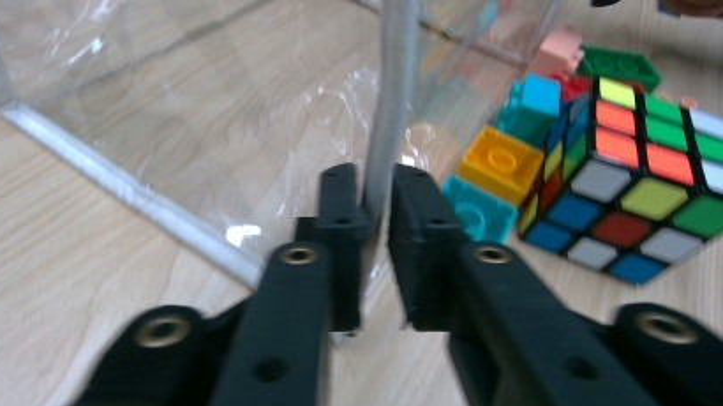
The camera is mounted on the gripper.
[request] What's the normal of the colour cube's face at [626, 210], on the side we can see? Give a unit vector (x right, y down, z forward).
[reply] (-0.35, 0.68, -0.64)
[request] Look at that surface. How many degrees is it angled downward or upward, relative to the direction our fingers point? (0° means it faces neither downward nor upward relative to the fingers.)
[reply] downward by 31°
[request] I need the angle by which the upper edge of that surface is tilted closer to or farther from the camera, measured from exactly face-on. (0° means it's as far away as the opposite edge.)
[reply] closer to the camera by 44°
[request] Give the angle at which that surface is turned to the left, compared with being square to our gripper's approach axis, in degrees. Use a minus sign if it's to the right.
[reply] 25
